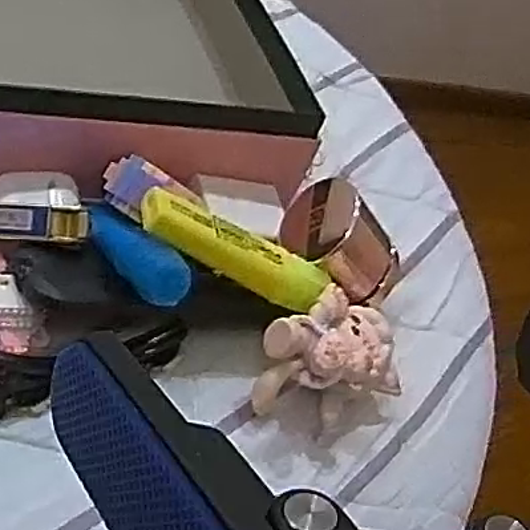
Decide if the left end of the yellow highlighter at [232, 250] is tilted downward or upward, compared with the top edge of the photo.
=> Upward
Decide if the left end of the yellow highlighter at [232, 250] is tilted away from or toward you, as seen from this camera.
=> Toward me
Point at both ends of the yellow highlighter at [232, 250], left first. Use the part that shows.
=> [140, 204] and [324, 297]
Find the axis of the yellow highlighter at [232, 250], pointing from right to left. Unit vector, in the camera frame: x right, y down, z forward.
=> x=-0.76, y=-0.37, z=-0.53
